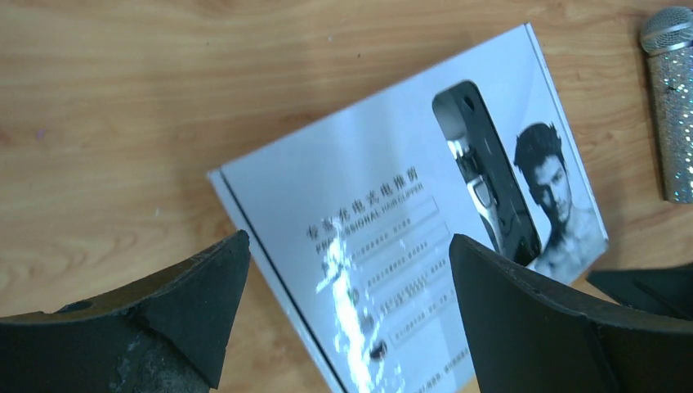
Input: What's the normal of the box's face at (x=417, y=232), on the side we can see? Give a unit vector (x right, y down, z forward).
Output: (0.35, -0.03, -0.94)
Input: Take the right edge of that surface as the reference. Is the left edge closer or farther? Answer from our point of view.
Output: Closer
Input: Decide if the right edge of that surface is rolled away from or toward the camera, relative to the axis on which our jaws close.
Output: Away
